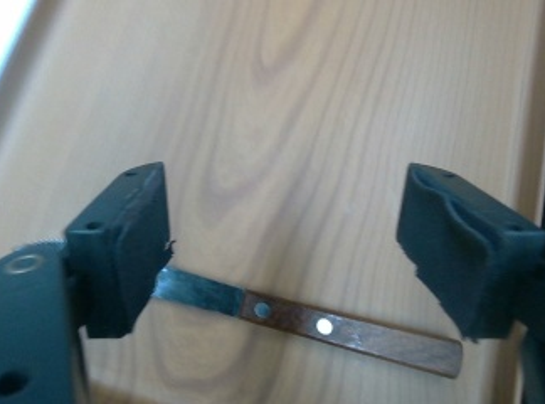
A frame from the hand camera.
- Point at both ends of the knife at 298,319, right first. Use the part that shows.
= 460,361 and 155,281
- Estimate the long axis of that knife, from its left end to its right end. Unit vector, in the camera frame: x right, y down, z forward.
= x=0.97, y=0.25, z=0.00
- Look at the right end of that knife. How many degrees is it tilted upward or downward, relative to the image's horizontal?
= 15 deg down
